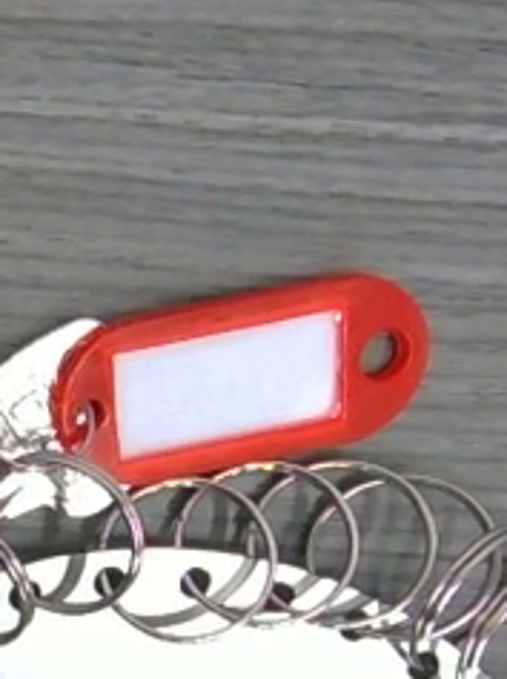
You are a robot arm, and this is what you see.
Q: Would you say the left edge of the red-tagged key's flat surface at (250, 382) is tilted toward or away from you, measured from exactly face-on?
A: toward me
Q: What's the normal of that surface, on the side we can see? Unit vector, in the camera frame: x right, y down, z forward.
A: [0.42, 0.09, -0.90]
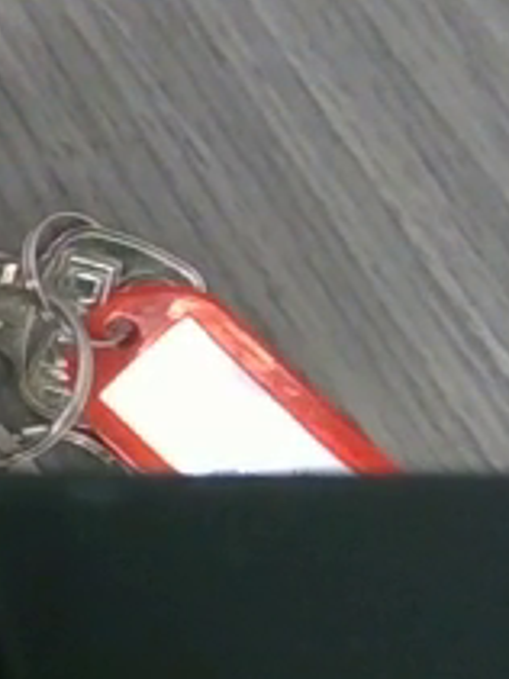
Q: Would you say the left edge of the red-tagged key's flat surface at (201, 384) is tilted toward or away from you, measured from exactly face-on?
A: toward me
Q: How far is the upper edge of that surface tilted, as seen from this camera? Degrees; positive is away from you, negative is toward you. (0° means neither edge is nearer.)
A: -3
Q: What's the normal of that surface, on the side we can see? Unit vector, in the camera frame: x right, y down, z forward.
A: [0.23, 0.02, -0.97]
